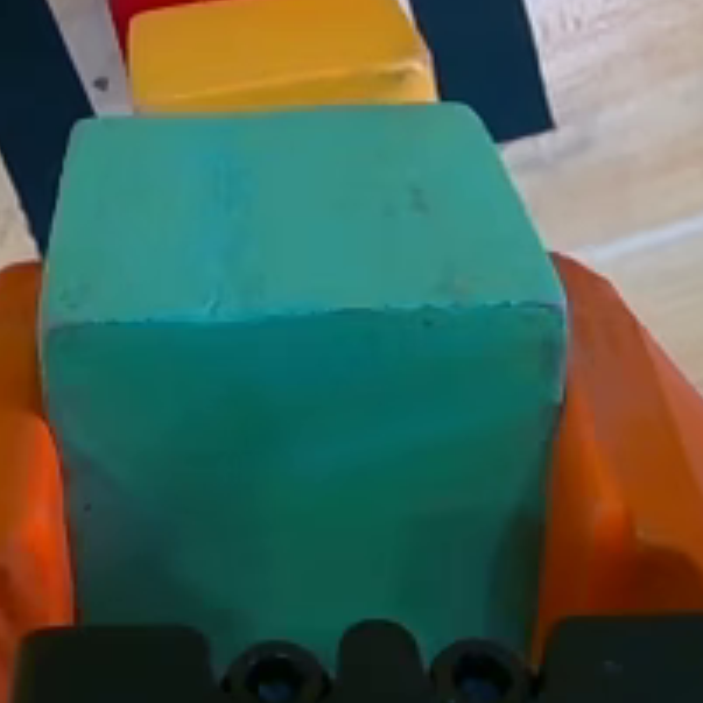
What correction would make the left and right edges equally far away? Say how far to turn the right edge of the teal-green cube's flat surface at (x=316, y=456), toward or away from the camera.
Turn it 5° toward the camera
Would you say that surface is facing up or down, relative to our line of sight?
Down
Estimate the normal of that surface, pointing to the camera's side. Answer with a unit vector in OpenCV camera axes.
[0.10, 0.49, -0.86]
